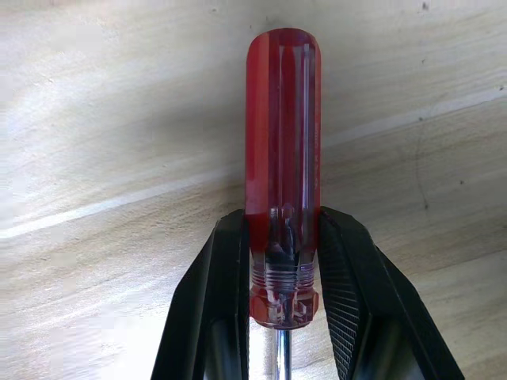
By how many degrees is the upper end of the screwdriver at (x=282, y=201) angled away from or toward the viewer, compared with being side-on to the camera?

Toward by 7 degrees.

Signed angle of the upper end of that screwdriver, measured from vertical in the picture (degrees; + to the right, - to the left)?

0

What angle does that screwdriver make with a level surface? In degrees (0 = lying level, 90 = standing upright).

1 degree.

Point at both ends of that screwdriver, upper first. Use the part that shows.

(x=280, y=28) and (x=282, y=379)

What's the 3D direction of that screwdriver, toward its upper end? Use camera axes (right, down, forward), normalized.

(-0.01, -1.00, -0.05)

